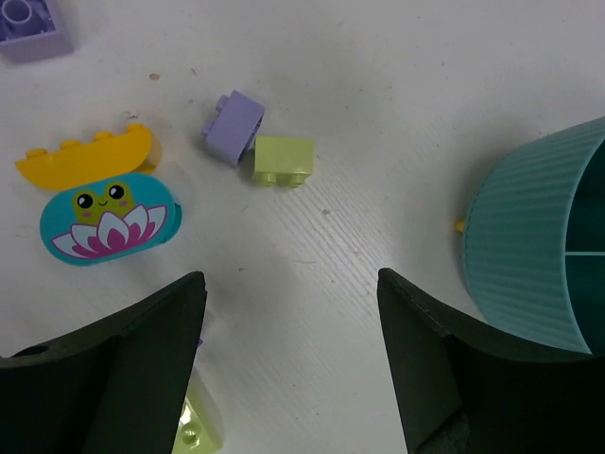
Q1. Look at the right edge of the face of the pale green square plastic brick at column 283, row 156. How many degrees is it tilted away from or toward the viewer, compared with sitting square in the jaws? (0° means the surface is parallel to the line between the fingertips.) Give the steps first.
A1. Normal (right, down, forward): (0.19, -0.01, -0.98)
Line between the fingertips: (1.00, -0.01, -0.01)
Result: away from the viewer by 11 degrees

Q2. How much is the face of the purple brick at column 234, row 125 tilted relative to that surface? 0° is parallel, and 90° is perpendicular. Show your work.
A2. Normal (right, down, forward): (0.17, -0.01, -0.99)
Other normal: (0.19, -0.01, -0.98)
Result: 1 degree

